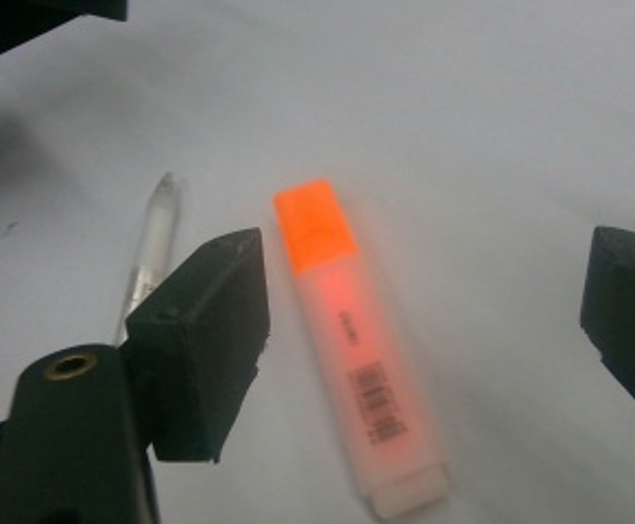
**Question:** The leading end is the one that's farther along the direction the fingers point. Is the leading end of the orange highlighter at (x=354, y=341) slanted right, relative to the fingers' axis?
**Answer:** no

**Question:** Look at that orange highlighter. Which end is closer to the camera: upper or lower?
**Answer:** the lower end

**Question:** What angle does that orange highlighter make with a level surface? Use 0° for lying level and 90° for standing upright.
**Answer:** 0°

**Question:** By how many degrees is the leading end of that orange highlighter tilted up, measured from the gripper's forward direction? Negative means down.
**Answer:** 37

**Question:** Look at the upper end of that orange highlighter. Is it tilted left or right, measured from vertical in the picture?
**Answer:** left

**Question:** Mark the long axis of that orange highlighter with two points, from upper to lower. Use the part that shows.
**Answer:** (x=298, y=186) and (x=415, y=508)

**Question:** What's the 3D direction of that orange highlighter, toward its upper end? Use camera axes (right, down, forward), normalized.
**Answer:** x=-0.26, y=-0.76, z=0.59

